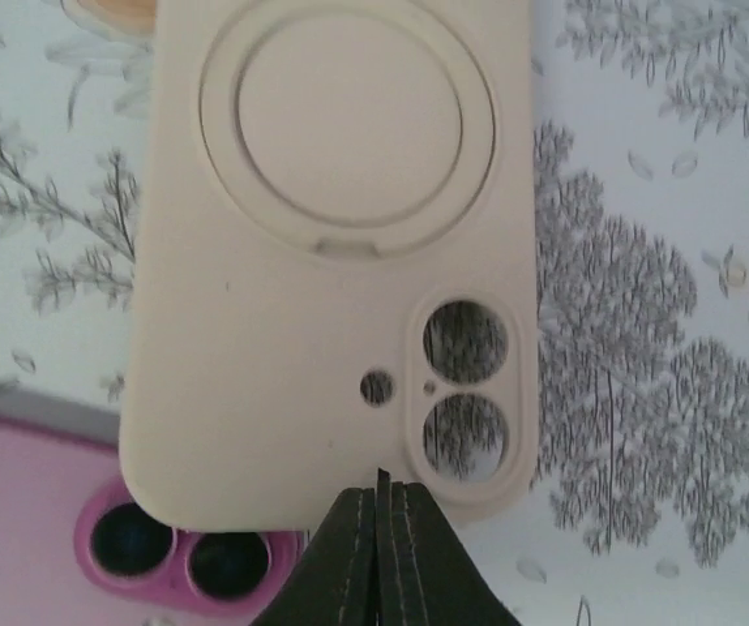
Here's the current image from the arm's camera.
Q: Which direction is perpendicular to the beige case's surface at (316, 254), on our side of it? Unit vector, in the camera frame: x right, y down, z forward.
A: [0.20, -0.13, -0.97]
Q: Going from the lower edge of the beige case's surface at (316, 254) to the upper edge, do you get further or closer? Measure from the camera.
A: further
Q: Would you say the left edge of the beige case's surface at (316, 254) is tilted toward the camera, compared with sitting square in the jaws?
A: yep
